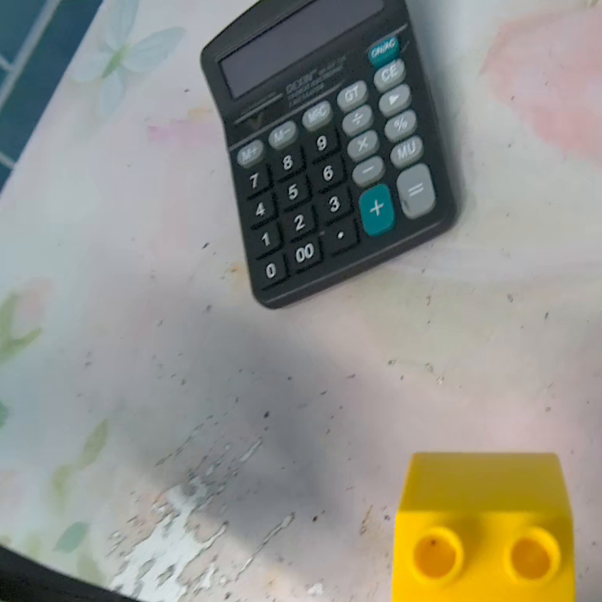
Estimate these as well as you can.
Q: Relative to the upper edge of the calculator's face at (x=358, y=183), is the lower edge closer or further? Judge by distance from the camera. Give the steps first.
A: Normal (right, down, forward): x=-0.54, y=-0.35, z=-0.76
Result: closer
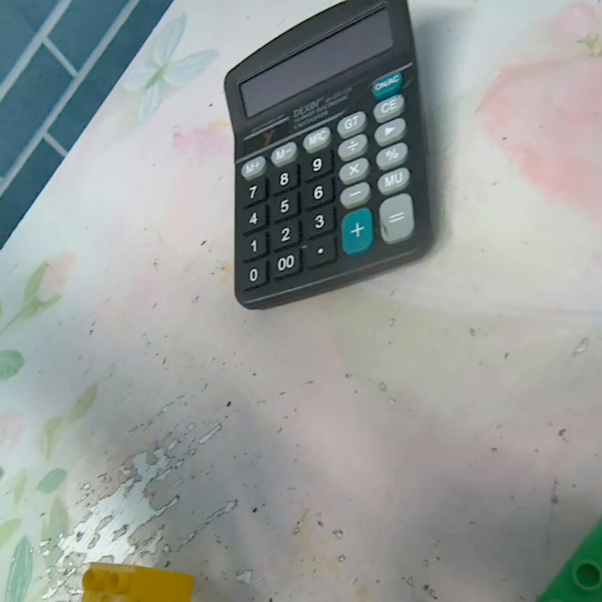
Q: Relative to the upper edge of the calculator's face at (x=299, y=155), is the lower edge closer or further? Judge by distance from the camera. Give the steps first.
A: Normal (right, down, forward): x=-0.47, y=-0.40, z=-0.79
Result: closer
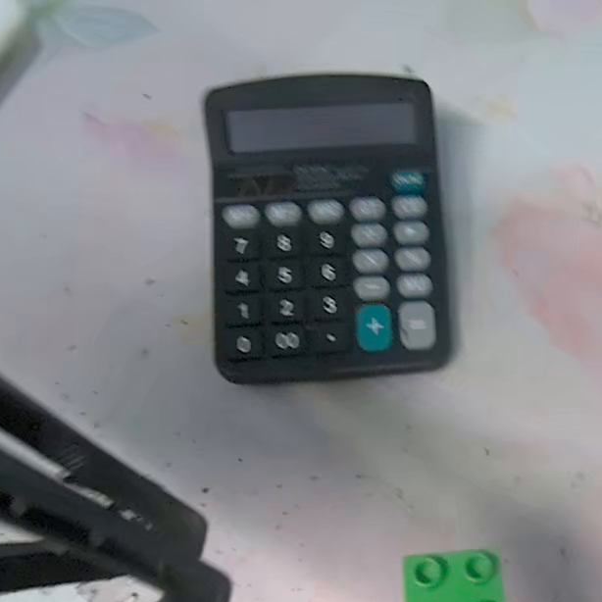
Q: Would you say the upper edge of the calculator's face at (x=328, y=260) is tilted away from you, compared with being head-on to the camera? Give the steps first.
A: Normal (right, down, forward): x=-0.18, y=-0.53, z=-0.83
Result: yep
